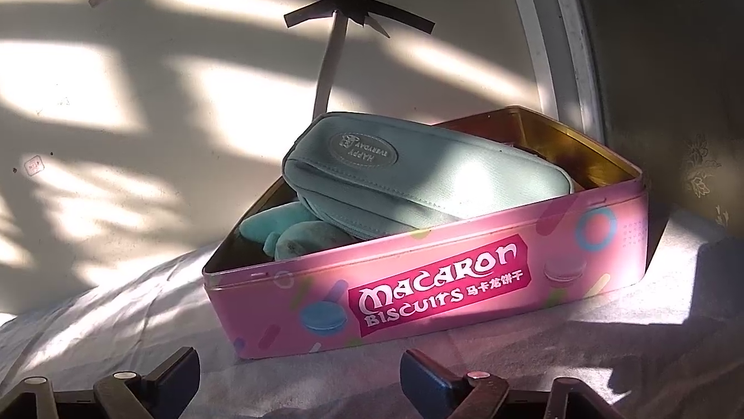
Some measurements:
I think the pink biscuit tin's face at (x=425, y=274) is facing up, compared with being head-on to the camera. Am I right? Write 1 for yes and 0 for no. 0
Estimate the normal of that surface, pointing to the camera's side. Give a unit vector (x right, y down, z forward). (-0.05, 0.36, -0.93)
